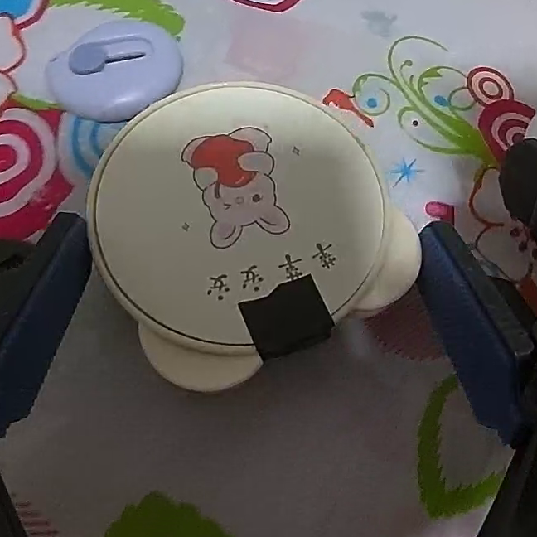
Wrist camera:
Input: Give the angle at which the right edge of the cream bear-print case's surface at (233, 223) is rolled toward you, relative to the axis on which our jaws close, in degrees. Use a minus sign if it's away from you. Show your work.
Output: Normal (right, down, forward): [0.05, -0.31, -0.95]
Line between the fingertips: [1.00, -0.01, 0.05]
Result: 0
